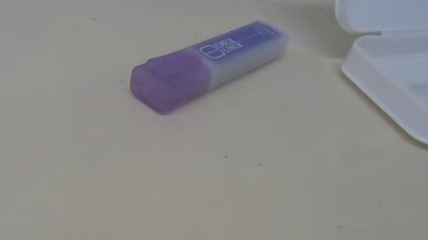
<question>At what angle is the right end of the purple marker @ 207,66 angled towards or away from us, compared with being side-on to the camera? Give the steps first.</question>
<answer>Ends: right 285,30; left 135,99
Axis, left to right (right, down, forward): [0.62, -0.33, 0.71]
Result: away by 49 degrees</answer>
